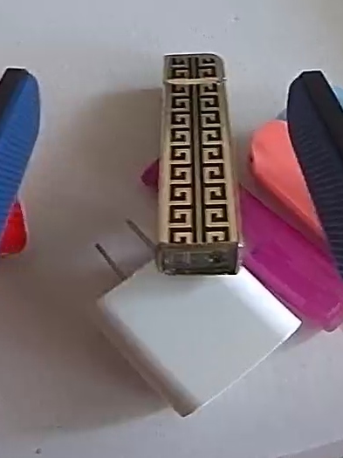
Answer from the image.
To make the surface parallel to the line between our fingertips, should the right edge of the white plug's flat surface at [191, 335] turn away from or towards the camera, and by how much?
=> turn it 3° away from the camera
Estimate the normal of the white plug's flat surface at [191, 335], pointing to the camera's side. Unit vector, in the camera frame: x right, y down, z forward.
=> [-0.02, -0.17, -0.98]
